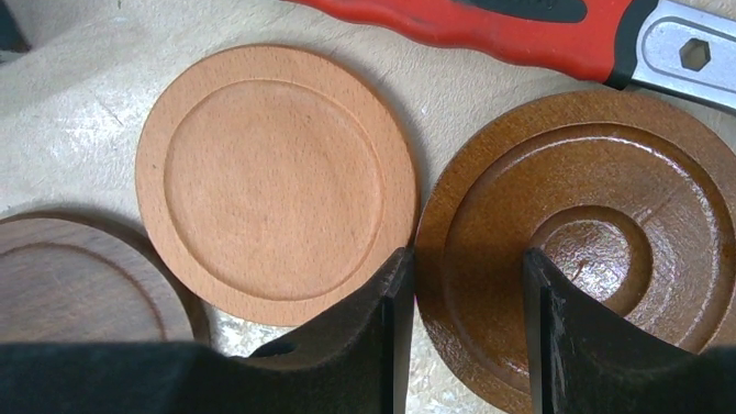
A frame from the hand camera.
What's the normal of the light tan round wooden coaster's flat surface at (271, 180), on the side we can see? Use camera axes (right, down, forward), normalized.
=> x=-0.22, y=0.22, z=-0.95
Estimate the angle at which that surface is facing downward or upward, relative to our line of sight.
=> 10° down.
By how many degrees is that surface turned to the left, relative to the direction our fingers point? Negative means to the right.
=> 0
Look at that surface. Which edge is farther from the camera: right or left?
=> Left.
